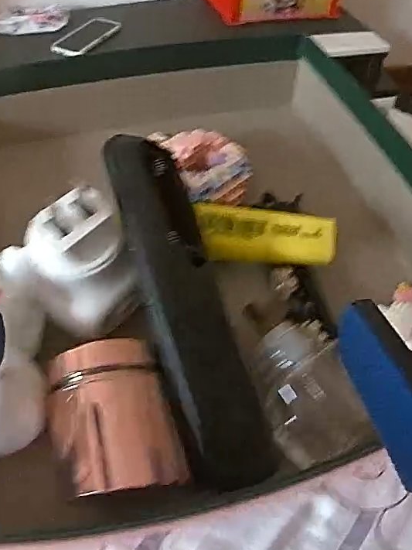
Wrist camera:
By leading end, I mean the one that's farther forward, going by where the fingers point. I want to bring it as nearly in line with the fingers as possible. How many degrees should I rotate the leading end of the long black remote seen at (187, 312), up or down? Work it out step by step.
Ends: upper (132, 132); lower (244, 488)
Axis, lower to upper (right, down, forward): (-0.30, -0.88, 0.36)
Fingers: (-0.09, -0.46, 0.88)
Result: Turn it down by 39°.

